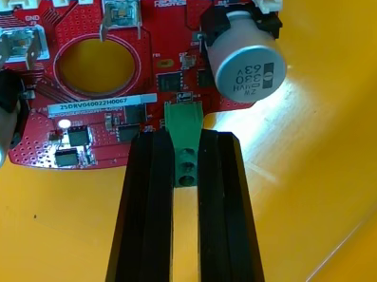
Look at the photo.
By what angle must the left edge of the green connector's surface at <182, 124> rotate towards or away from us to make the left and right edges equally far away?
turn it away from us by 2°
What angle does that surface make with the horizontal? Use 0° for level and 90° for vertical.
59°
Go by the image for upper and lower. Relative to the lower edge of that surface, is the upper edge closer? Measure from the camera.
nope
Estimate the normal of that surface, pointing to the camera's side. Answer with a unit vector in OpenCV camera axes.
[0.04, -0.31, -0.95]
